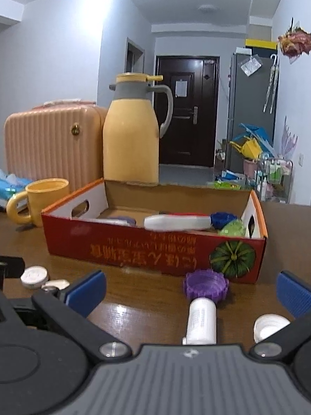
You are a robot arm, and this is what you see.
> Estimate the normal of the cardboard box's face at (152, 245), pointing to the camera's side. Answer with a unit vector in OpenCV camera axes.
x=-0.26, y=0.37, z=-0.89
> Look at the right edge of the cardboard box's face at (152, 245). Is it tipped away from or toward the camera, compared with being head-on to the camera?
Toward the camera
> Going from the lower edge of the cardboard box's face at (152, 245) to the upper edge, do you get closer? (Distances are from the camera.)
Yep
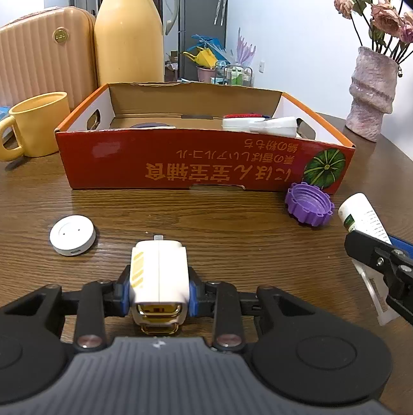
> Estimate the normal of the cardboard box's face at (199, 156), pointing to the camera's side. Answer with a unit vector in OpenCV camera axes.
x=0.11, y=0.71, z=-0.70
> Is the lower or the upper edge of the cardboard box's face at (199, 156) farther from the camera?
The lower edge
